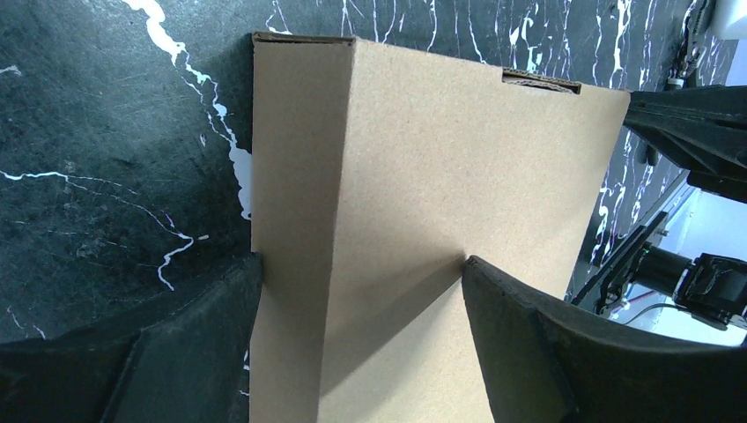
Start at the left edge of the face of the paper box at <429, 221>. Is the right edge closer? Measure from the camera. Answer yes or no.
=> no
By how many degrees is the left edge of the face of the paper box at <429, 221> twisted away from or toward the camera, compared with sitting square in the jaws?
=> toward by 38°
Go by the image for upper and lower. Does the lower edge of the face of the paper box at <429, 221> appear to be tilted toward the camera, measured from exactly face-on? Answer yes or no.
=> no
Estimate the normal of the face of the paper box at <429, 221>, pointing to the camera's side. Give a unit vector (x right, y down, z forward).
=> x=0.63, y=0.34, z=-0.70
